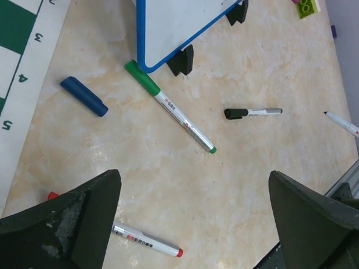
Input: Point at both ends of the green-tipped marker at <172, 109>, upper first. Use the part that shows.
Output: <127, 63> and <214, 152>
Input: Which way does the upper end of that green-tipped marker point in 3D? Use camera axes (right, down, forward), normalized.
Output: x=-0.65, y=-0.63, z=-0.42
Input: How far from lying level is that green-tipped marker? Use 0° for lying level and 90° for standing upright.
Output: 0°
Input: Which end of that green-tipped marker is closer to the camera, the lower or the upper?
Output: upper
